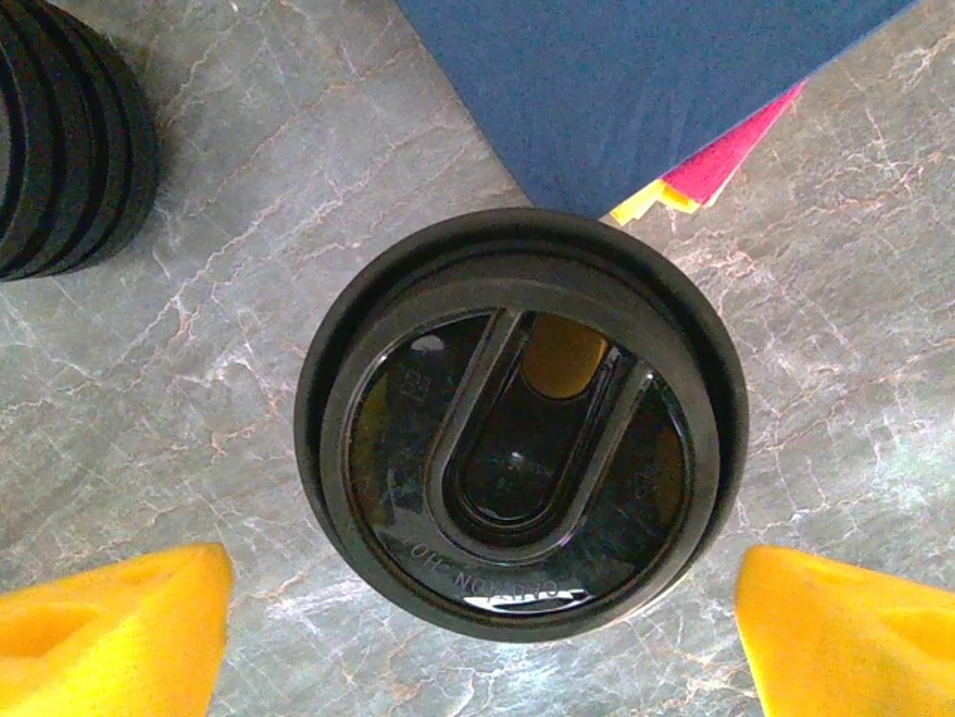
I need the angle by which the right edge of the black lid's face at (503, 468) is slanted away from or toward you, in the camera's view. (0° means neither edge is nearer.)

Toward me by 3°

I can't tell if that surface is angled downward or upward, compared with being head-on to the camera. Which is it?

Downward

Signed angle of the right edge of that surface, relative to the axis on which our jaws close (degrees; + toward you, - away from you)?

5

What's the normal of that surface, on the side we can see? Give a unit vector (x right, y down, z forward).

(-0.09, 0.33, -0.94)

